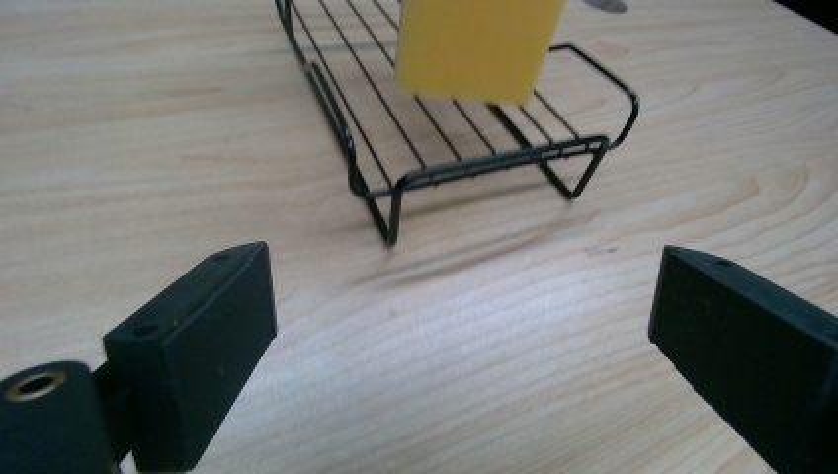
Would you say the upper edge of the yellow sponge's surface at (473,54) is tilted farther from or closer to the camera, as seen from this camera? Closer to the camera
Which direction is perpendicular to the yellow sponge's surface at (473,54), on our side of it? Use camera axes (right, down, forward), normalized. x=0.05, y=0.76, z=-0.64
